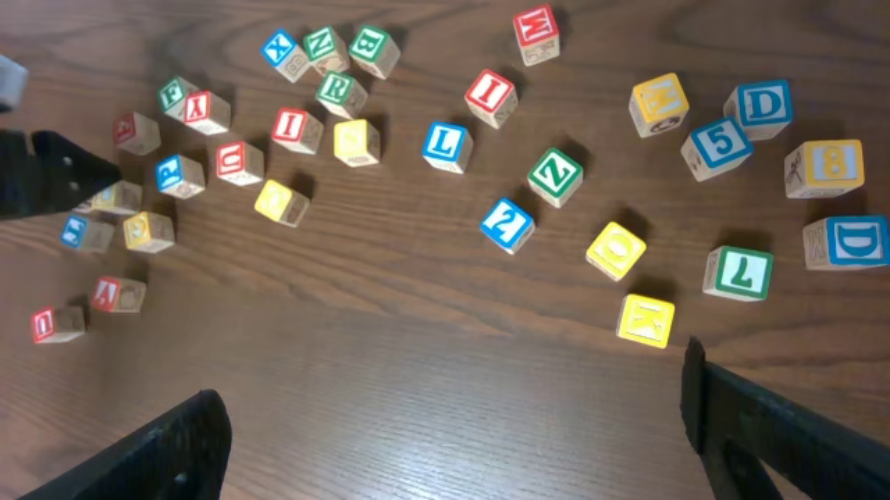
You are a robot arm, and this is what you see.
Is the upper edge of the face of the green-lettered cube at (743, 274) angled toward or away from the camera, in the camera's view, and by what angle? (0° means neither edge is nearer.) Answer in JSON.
{"direction": "away", "degrees": 8}
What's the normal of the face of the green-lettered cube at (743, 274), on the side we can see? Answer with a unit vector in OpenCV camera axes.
[-0.27, -0.17, -0.95]
